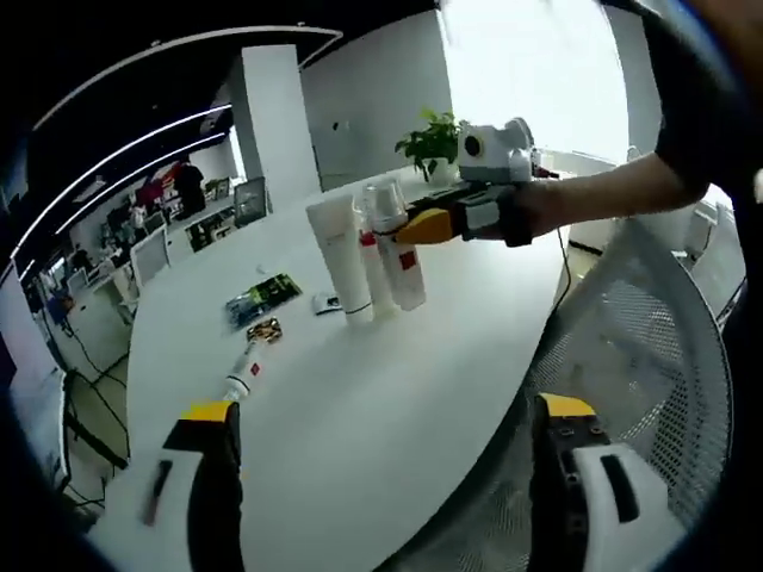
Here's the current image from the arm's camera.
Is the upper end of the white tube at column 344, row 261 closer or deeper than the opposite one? closer
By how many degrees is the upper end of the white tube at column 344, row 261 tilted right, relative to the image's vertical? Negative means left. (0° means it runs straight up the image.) -17
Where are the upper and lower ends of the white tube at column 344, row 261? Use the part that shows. column 326, row 200 and column 364, row 321
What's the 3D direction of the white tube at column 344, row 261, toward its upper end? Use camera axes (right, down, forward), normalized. x=-0.21, y=-0.82, z=-0.53
